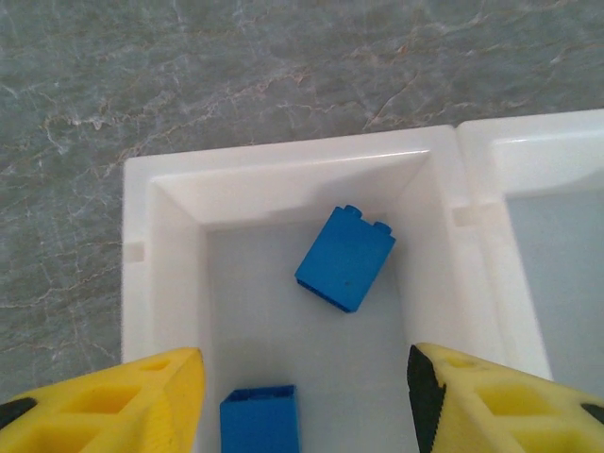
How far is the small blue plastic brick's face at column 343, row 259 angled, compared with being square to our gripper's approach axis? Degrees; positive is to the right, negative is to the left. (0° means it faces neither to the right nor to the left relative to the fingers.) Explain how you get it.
Normal (right, down, forward): (-0.03, -0.24, -0.97)
Fingers: (0.00, -0.43, 0.90)
Result: -1

